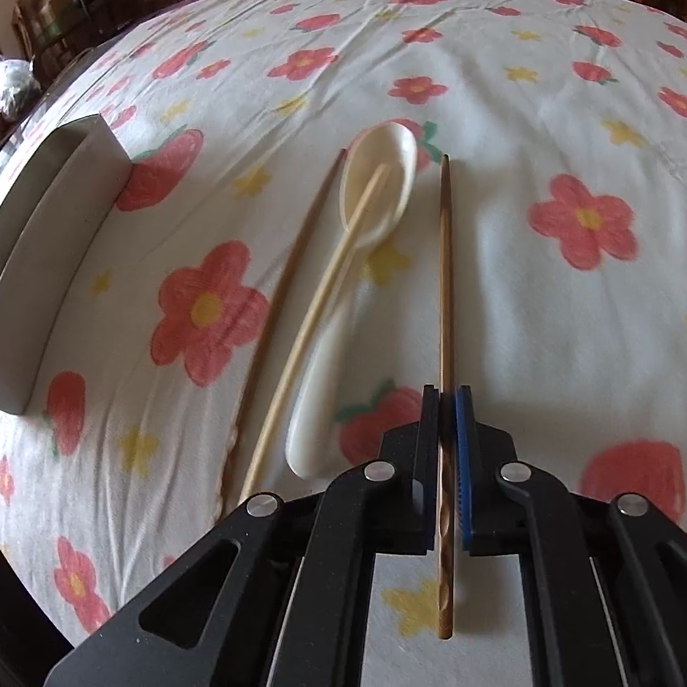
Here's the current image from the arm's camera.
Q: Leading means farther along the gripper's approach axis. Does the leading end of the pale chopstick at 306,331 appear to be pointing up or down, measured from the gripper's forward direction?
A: up
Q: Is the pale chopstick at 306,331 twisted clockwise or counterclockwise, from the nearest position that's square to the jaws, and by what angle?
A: 22 degrees clockwise
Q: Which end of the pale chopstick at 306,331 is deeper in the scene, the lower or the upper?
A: upper
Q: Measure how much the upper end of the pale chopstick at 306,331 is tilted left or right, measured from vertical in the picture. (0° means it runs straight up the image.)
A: 23 degrees right
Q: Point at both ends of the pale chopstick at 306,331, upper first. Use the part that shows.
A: 387,165 and 245,504
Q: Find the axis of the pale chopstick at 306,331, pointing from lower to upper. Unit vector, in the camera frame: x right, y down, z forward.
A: (0.38, -0.92, 0.15)
